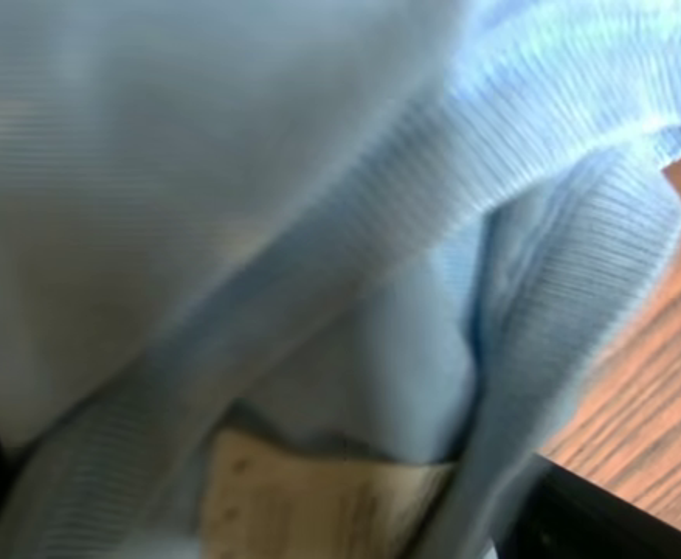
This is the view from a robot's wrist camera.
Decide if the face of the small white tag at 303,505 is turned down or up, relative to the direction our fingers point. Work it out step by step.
Normal (right, down, forward): x=0.20, y=-0.02, z=-0.98
Fingers: x=-0.16, y=-0.44, z=0.88
Result: Up.
